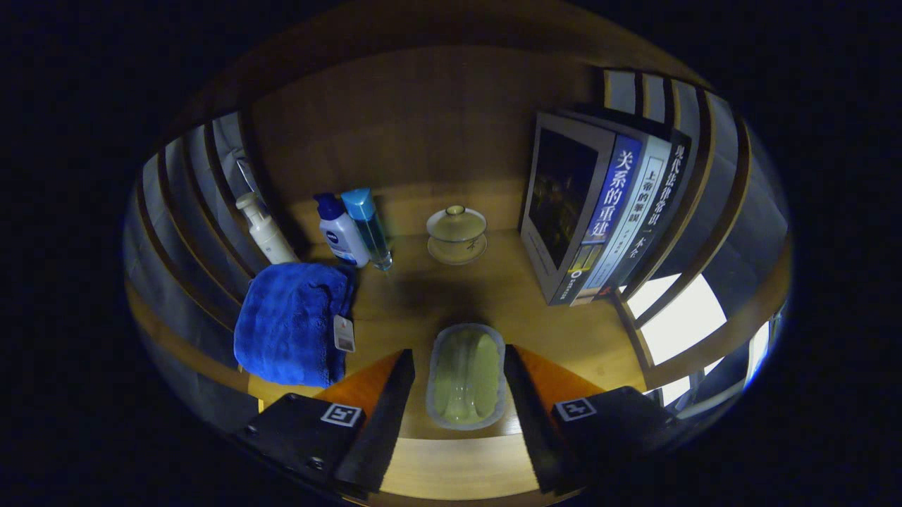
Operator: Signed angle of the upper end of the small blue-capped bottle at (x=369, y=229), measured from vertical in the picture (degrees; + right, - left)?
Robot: -22
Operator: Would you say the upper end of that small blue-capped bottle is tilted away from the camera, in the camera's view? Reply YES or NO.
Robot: NO
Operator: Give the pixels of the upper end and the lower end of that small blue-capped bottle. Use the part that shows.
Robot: (x=354, y=189) and (x=387, y=270)
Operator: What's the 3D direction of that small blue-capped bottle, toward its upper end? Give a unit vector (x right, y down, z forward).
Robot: x=-0.03, y=-0.67, z=-0.74
